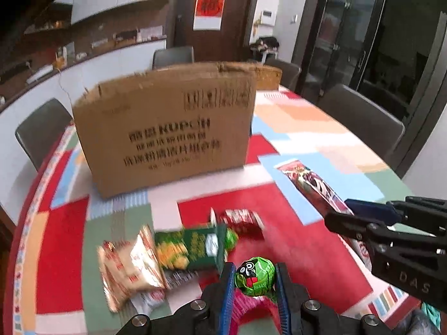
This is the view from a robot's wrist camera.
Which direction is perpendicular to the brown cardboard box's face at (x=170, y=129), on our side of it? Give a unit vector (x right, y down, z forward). [0.31, 0.60, -0.74]
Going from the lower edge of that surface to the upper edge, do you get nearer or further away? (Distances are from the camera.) nearer
